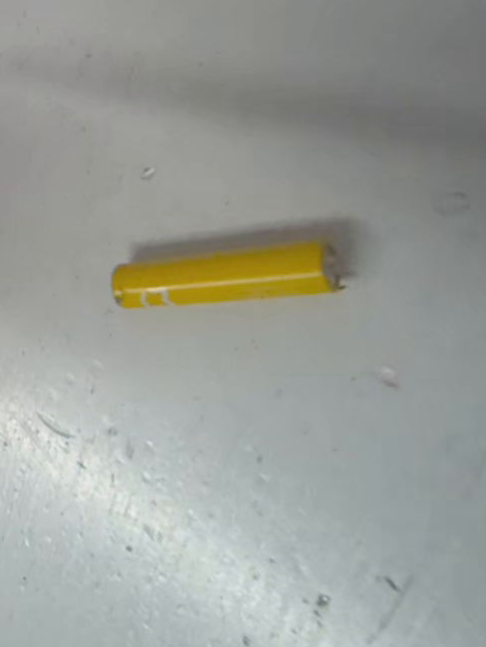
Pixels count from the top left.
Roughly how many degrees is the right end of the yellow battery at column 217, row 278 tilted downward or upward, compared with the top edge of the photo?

Upward by 7°

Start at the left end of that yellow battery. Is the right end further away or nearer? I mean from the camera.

Nearer

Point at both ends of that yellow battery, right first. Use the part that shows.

column 336, row 265 and column 112, row 290

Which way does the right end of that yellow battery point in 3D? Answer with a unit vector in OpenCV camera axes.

(0.95, -0.12, -0.29)

